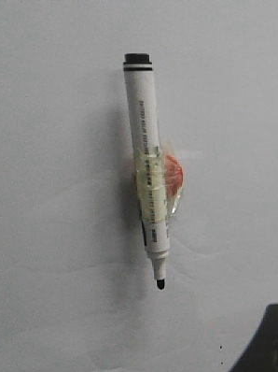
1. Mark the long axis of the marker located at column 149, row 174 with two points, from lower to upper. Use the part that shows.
column 161, row 289 and column 137, row 53
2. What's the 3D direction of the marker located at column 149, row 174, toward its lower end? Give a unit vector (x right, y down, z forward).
x=0.09, y=0.98, z=0.18
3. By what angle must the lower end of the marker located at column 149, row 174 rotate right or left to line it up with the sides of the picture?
Turn it 6 degrees left.
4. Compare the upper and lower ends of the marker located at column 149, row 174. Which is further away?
The lower end.
